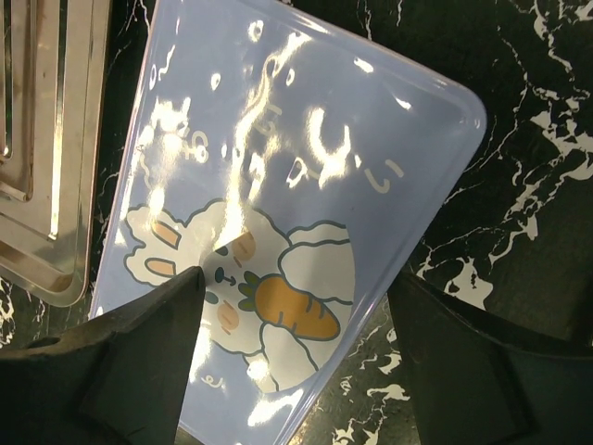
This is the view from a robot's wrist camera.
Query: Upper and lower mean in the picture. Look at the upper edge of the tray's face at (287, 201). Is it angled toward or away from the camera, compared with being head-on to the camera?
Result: toward
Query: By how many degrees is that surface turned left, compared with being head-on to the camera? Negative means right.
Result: 20
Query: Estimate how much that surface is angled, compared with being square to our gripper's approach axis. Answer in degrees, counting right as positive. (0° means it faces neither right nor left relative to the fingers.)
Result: -21
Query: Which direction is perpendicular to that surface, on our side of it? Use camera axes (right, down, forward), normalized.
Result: x=-0.32, y=0.27, z=-0.91
